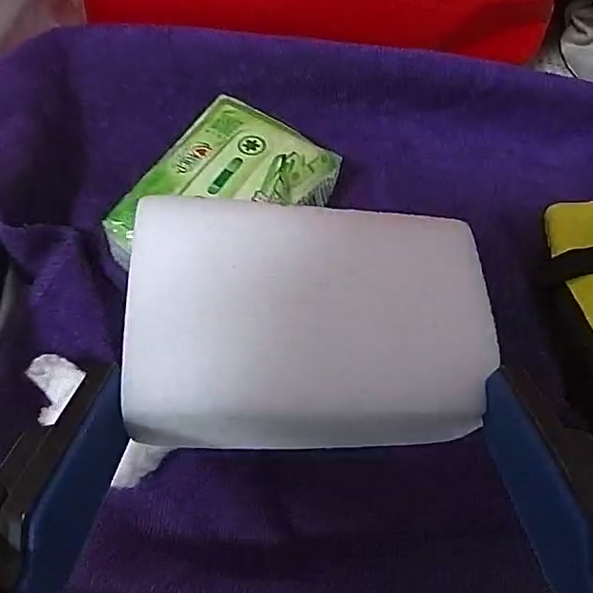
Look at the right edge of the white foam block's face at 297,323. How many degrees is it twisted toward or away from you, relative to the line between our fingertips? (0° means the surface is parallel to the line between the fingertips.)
11 degrees away
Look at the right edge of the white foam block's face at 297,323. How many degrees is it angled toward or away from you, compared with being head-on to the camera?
12 degrees away
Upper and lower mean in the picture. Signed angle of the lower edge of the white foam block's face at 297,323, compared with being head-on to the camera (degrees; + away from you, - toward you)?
-20
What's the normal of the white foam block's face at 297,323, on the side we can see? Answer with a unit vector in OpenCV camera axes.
x=0.19, y=-0.37, z=-0.91
